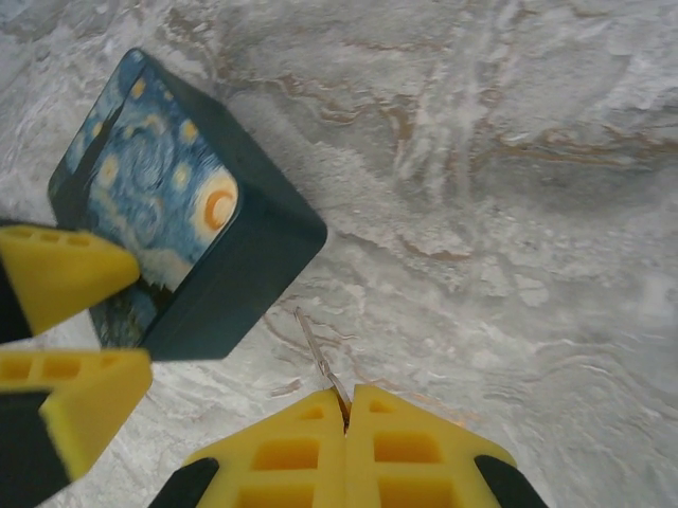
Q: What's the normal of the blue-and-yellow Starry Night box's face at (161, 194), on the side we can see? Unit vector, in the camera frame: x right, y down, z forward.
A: x=-0.53, y=-0.16, z=-0.83
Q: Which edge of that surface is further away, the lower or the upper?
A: Upper.
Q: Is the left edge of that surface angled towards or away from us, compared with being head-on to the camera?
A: Away.
